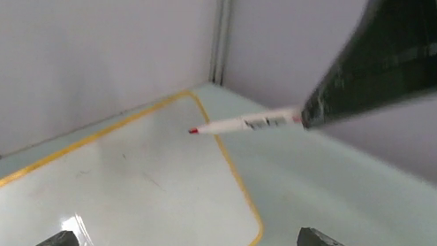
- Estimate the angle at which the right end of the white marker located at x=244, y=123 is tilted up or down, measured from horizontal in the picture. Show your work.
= Ends: right x=301, y=114; left x=189, y=132
Result: up by 9°
